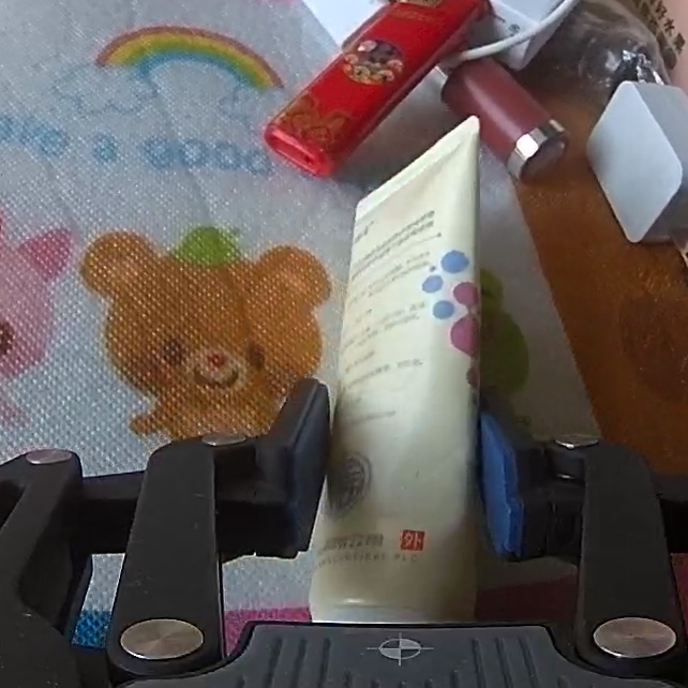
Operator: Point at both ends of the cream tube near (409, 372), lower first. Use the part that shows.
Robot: (392, 628) and (425, 113)
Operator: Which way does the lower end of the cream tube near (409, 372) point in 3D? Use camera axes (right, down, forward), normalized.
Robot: [-0.10, 0.86, -0.49]
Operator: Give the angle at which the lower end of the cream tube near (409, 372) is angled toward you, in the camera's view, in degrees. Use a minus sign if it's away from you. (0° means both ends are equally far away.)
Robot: 31
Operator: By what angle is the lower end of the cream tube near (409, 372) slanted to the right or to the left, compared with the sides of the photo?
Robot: 4° left
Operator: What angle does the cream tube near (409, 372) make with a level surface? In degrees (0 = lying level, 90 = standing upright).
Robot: 4°
